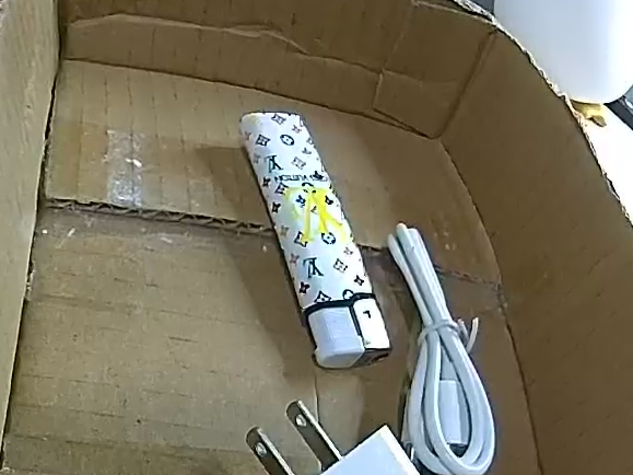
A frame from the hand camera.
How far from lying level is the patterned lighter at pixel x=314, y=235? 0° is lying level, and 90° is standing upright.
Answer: 7°.
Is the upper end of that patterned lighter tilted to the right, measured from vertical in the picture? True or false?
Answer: False.
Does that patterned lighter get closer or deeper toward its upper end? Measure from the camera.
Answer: Deeper.
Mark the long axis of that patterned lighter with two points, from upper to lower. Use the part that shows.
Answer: x=258, y=109 and x=359, y=366
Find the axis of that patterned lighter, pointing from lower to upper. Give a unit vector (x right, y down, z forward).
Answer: x=-0.31, y=-0.82, z=0.47
